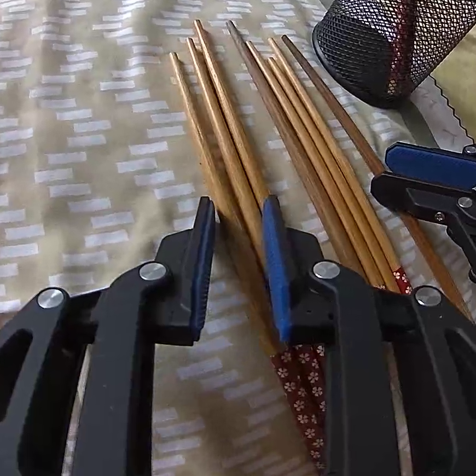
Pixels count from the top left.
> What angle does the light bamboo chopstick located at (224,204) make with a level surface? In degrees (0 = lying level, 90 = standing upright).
1 deg
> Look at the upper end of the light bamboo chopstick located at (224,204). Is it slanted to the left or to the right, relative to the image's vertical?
left
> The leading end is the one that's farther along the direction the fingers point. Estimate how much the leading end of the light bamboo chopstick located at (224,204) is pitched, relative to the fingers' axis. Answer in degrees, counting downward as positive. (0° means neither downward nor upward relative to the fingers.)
-45
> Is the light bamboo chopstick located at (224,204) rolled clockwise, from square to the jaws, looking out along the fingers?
no
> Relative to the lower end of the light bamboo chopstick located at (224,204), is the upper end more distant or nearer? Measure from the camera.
more distant
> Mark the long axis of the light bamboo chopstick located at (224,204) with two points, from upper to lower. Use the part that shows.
(172,52) and (280,352)
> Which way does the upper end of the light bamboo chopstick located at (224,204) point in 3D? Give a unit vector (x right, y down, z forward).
[-0.34, -0.93, 0.15]
